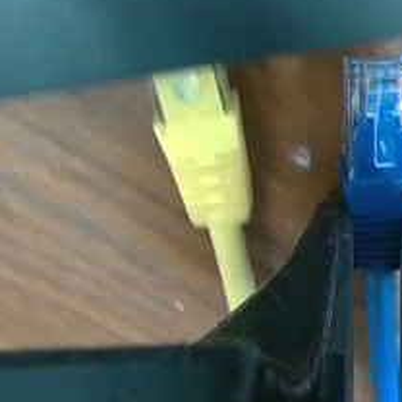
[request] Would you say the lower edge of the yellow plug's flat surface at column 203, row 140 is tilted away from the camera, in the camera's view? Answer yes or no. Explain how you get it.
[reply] Normal (right, down, forward): [-0.02, 0.56, -0.83]
Result: yes
